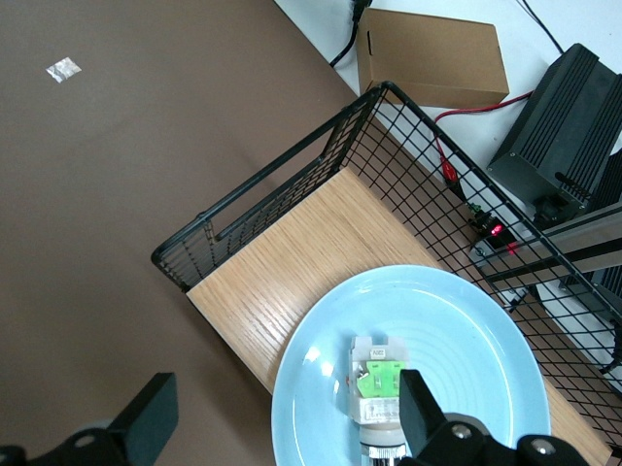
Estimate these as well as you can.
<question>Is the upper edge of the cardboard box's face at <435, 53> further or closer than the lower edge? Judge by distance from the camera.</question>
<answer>Further</answer>
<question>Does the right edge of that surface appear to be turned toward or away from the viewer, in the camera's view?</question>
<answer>Away</answer>
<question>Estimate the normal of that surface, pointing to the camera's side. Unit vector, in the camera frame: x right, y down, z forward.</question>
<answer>(0.17, -0.28, -0.95)</answer>
